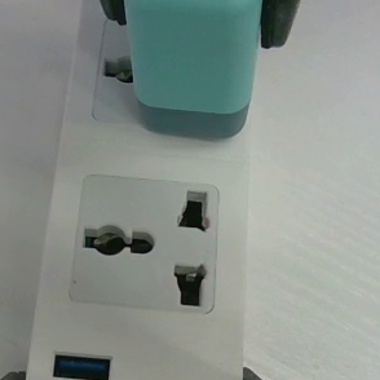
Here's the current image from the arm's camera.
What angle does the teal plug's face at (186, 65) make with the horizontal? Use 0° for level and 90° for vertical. 86°.
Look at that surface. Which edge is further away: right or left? Left.
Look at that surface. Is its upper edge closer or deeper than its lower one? Closer.
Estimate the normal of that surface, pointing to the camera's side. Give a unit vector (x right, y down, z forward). x=-0.20, y=0.80, z=-0.57
